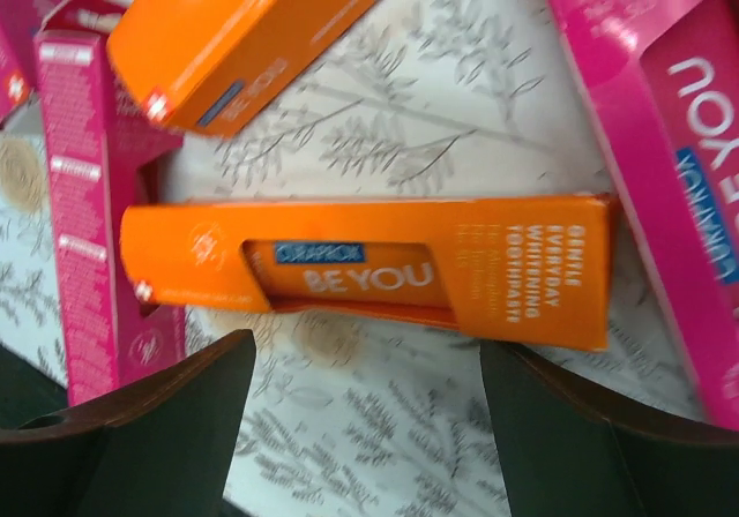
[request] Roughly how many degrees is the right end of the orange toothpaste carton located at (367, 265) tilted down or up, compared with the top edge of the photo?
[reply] 3° down
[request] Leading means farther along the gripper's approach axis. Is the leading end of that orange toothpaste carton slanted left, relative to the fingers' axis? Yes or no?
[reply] Yes
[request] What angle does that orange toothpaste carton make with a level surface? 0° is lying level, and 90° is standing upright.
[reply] 1°
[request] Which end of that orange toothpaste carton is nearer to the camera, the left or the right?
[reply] Right
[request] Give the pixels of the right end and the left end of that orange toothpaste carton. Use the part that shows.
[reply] (610, 277) and (121, 253)
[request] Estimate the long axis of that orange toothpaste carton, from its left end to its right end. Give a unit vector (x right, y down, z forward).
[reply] [0.91, 0.04, -0.40]
